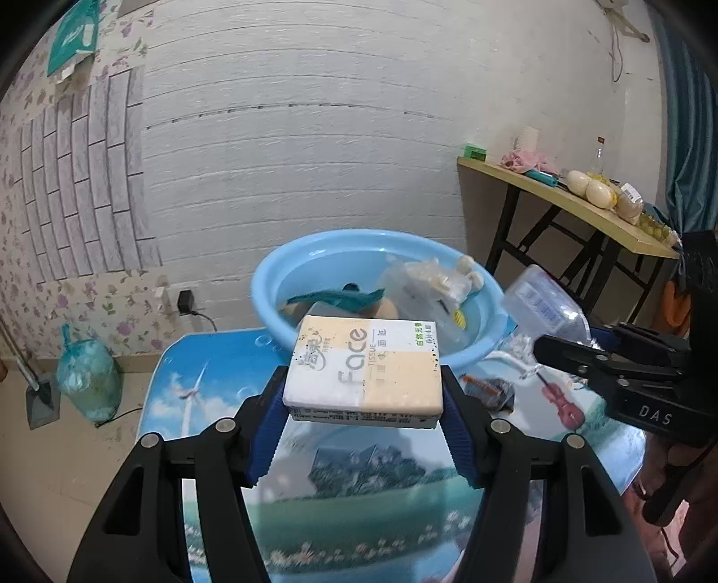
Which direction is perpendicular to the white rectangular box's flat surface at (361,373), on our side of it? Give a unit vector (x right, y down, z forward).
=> x=0.00, y=-0.69, z=-0.73
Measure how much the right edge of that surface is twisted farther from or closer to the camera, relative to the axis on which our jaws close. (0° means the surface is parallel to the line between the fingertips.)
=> 1° closer
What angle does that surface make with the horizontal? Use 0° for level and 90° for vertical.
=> 16°
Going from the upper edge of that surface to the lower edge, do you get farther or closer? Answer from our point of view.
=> Closer
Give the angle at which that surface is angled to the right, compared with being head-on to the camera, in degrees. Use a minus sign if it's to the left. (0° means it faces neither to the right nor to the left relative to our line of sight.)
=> 0
